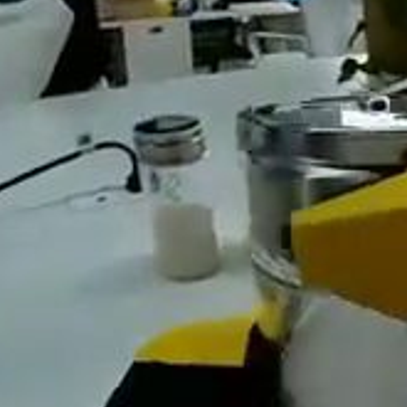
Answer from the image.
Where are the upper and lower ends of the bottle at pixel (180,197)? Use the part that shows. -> (171,115) and (193,279)
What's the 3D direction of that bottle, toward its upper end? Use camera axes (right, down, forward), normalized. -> x=-0.10, y=-0.91, z=-0.39
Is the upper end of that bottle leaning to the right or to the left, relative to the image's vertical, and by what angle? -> 8 deg left
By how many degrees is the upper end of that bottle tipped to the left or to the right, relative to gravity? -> 1 deg right
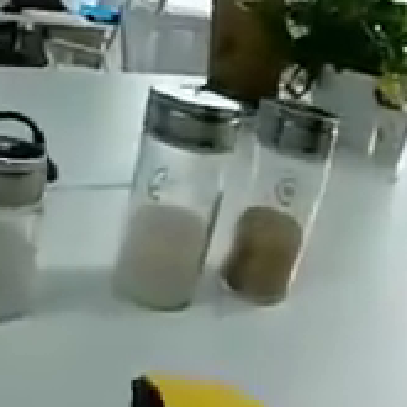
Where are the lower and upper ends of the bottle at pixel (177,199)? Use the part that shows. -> (146,306) and (201,90)
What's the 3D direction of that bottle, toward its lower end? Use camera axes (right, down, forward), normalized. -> x=-0.25, y=0.91, z=0.32
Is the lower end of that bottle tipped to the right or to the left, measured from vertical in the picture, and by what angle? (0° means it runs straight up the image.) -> 14 deg left
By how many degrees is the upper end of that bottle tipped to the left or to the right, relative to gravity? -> 1 deg right
